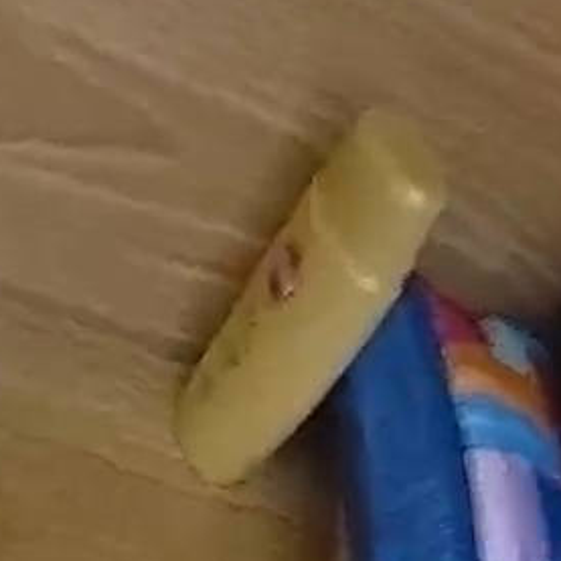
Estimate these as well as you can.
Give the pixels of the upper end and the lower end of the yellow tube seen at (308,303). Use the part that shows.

(412,128) and (191,471)

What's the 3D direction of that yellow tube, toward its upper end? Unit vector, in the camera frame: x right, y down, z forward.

[0.50, -0.73, -0.47]

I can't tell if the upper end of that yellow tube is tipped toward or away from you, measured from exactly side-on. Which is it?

Toward

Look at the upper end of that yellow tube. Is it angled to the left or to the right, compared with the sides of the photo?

Right

